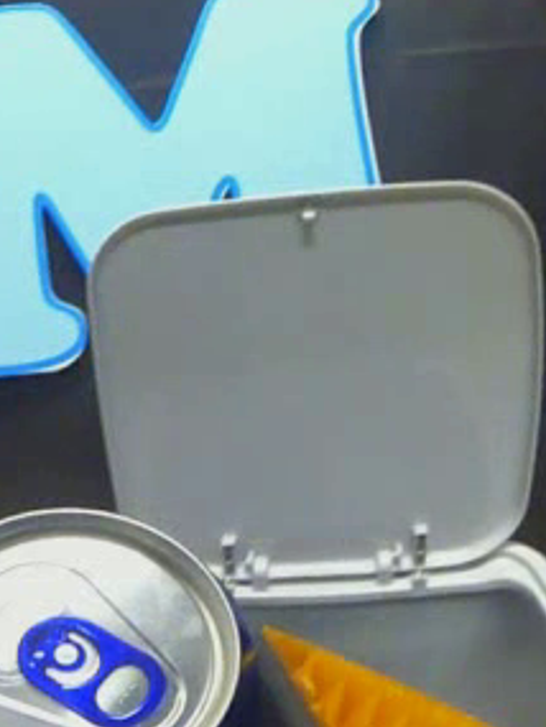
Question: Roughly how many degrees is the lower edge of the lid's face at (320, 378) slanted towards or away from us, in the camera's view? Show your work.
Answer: Normal (right, down, forward): (0.00, 0.34, -0.94)
Result: 21 deg away

